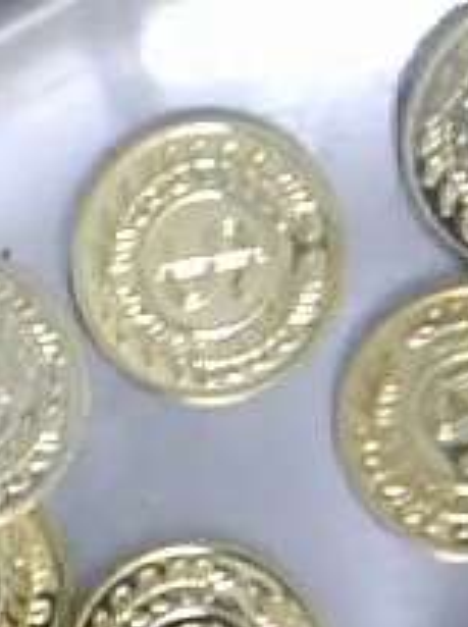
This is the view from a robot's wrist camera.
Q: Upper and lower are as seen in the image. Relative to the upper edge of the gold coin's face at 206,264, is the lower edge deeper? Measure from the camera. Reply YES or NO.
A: NO
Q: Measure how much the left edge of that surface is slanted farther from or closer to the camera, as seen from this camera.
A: Closer by 4 deg
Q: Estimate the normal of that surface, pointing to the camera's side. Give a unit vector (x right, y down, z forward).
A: [0.09, -0.14, -0.99]
